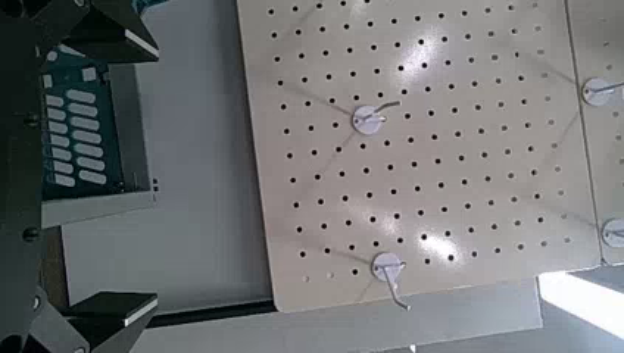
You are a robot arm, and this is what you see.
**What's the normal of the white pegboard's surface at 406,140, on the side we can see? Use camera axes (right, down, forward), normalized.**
[0.02, -0.02, -1.00]

